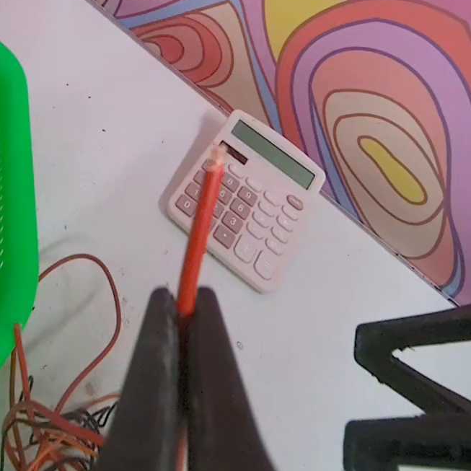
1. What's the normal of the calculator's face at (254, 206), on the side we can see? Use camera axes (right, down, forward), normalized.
[0.36, -0.42, -0.83]
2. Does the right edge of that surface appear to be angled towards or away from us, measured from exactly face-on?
Away from us
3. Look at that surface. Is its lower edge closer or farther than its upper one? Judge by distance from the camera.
Closer
